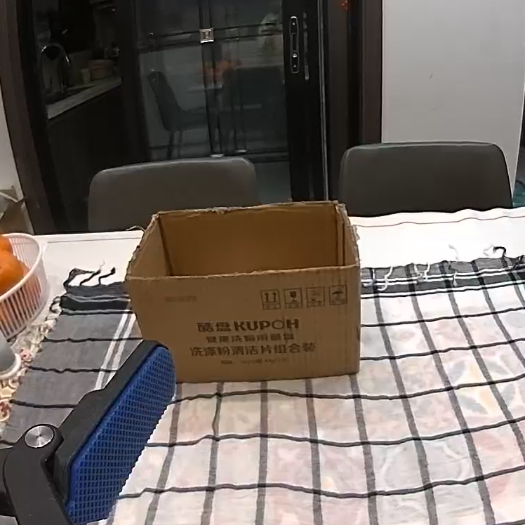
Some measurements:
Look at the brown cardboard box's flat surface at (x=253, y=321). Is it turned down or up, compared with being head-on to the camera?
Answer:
down
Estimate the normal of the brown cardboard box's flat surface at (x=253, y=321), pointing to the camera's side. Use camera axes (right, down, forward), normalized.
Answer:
[-0.03, 0.54, -0.84]
